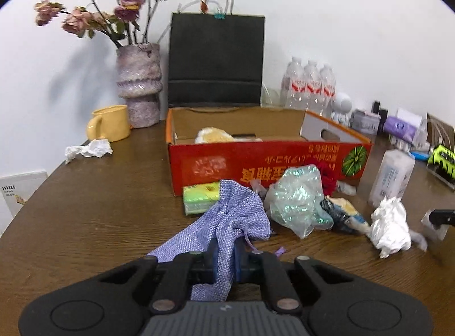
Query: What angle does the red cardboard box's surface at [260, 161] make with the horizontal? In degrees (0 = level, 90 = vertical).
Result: 87 degrees.
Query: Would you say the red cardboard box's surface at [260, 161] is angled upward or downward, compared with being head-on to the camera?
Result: Down.
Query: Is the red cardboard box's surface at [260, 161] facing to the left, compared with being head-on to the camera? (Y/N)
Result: N
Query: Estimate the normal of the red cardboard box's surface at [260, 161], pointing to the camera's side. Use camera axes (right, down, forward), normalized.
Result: x=0.24, y=0.49, z=-0.84
